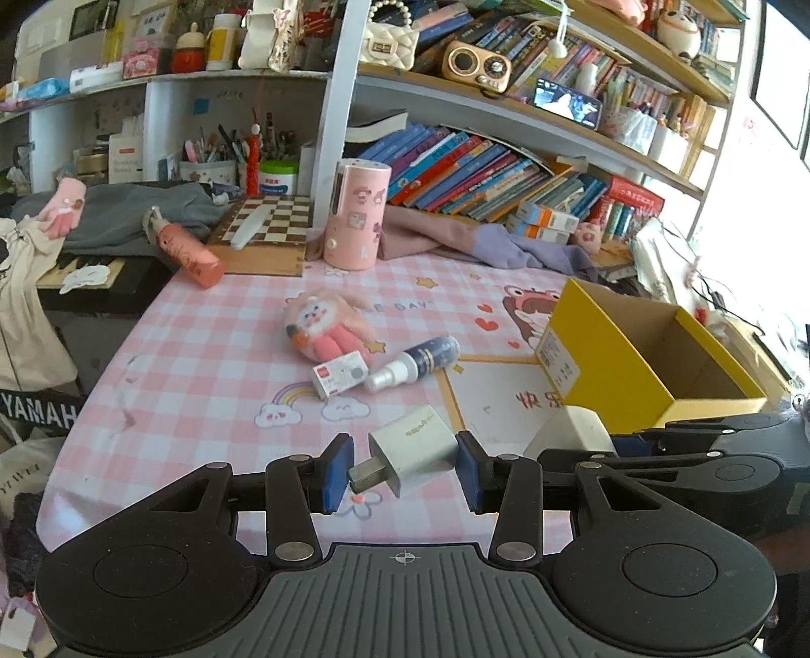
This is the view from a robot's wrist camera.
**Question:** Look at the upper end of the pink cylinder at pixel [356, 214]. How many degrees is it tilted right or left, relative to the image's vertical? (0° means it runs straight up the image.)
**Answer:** Right by 8 degrees.

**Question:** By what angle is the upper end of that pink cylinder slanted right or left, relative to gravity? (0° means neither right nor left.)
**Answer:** Left by 1 degree.

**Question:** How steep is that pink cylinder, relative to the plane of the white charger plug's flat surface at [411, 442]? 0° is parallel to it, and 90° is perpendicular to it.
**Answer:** 79 degrees.

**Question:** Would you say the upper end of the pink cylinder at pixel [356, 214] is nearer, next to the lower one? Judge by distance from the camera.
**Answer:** Yes.

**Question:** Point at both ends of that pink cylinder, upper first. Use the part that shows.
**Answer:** [364, 159] and [349, 270]

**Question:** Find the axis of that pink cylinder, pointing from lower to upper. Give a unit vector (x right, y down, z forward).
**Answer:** x=0.17, y=-0.82, z=-0.54

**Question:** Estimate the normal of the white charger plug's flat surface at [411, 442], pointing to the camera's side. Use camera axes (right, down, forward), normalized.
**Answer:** x=0.05, y=-0.74, z=-0.67

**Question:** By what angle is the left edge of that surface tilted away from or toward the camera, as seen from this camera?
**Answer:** Toward by 4 degrees.

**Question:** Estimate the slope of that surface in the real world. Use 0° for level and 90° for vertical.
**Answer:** 12 degrees.

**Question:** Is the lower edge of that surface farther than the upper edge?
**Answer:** No.

